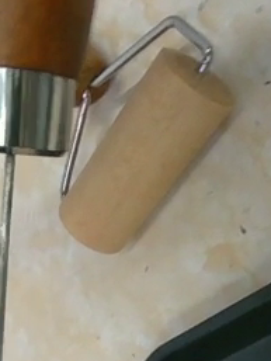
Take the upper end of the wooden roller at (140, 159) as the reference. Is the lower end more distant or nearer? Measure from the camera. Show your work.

Ends: lower (81, 242); upper (204, 68)
Axis, upper to lower (right, down, forward): x=-0.55, y=0.75, z=0.37
Result: More distant.

